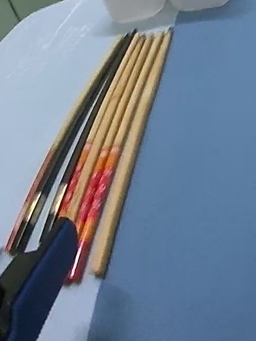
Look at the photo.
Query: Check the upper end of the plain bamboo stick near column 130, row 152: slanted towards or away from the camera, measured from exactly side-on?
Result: Away from the camera
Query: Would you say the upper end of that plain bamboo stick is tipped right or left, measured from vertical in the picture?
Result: Right
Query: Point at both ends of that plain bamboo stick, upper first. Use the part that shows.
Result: column 171, row 30 and column 95, row 276
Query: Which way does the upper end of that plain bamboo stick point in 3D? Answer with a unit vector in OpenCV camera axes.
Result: (0.24, -0.80, 0.55)
